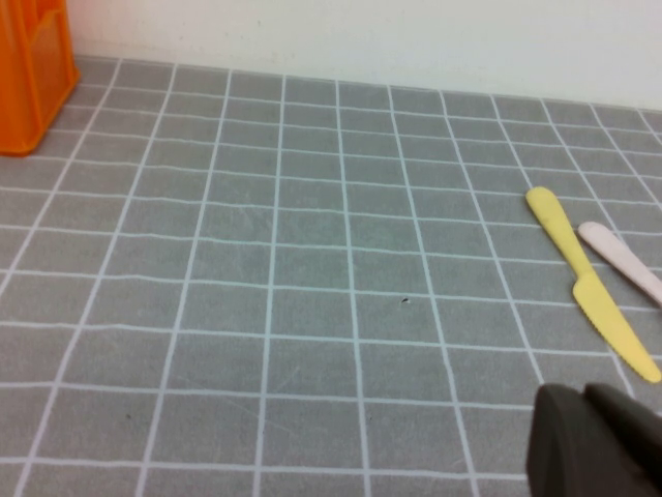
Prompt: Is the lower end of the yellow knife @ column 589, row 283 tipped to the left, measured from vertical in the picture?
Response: no

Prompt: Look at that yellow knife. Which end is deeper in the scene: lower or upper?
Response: the upper end

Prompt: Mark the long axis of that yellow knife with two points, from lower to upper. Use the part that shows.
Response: column 646, row 387 and column 536, row 186

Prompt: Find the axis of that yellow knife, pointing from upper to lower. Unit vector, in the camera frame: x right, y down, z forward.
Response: x=0.15, y=0.73, z=-0.67

